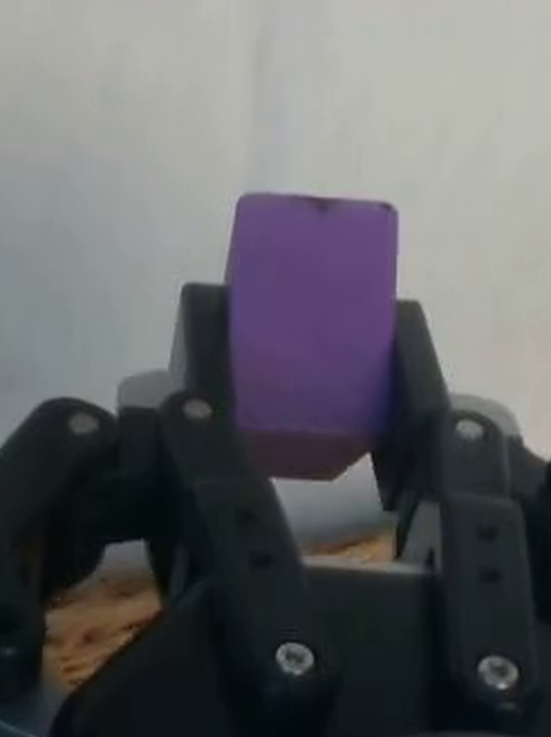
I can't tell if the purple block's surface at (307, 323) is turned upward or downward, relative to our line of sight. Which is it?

Up

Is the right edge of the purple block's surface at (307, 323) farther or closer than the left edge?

Farther

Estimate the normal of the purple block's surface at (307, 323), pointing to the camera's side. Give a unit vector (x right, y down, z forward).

(0.14, -0.30, -0.94)

